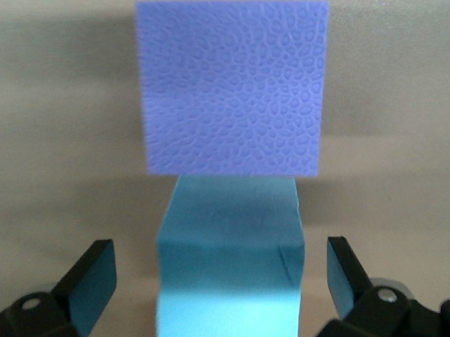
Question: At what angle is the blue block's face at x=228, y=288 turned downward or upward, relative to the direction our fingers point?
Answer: down by 5 degrees

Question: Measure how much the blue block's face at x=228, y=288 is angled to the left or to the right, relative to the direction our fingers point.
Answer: left by 2 degrees

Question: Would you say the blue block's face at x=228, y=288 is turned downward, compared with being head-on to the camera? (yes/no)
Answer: yes

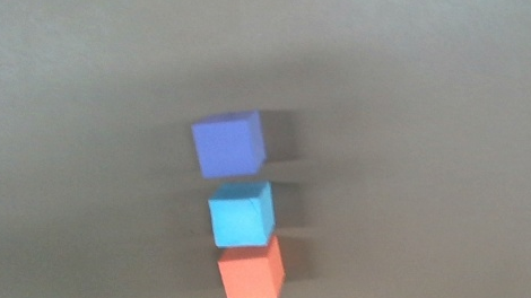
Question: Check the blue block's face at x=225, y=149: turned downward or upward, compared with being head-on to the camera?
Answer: down

